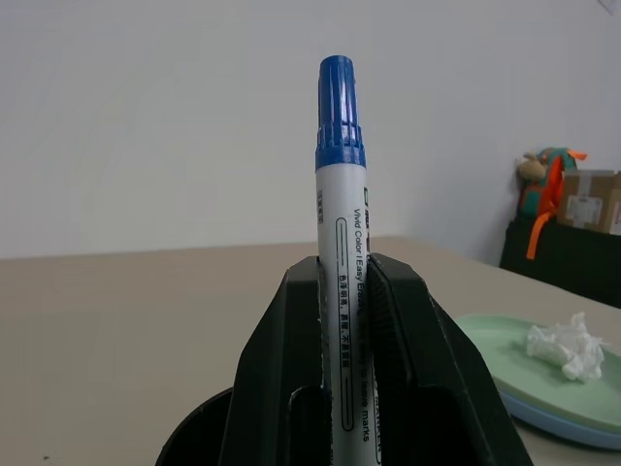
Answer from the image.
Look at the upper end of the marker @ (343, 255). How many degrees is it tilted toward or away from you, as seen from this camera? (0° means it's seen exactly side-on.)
away by 11°
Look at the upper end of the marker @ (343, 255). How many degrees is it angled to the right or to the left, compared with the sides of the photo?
left by 2°
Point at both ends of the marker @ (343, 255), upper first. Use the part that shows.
(335, 55) and (351, 465)
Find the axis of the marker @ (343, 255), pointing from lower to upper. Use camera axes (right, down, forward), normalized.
x=-0.02, y=-0.98, z=0.21
